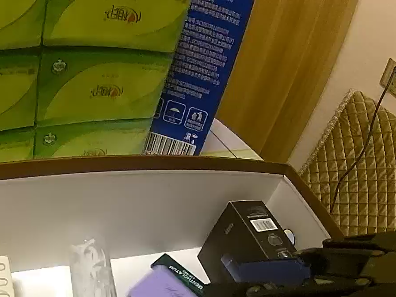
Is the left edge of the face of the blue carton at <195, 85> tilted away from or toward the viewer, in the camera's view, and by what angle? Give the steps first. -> Normal (right, down, forward): x=0.03, y=0.50, z=-0.87
Result: 3° toward
